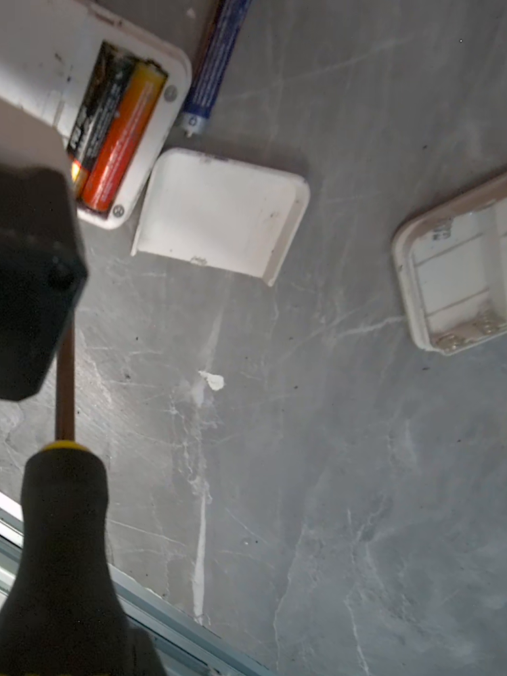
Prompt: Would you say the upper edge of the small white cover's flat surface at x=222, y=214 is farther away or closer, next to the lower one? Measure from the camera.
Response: closer

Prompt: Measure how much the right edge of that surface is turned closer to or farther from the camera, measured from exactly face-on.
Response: 14 deg farther

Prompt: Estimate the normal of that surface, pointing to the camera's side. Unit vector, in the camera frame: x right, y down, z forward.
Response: [0.27, 0.43, -0.86]

